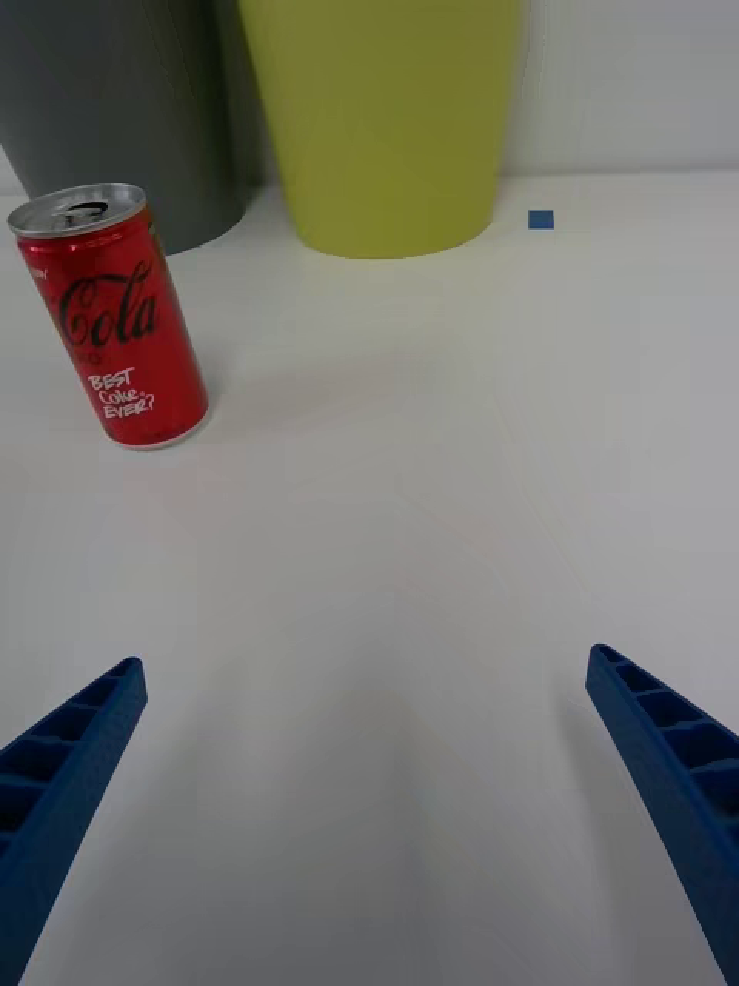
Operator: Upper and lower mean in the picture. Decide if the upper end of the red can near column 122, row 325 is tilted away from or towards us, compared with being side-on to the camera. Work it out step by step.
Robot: Ends: upper column 68, row 190; lower column 169, row 442
Axis, lower to upper (right, down, forward): (-0.07, -0.70, -0.71)
Result: Towards.
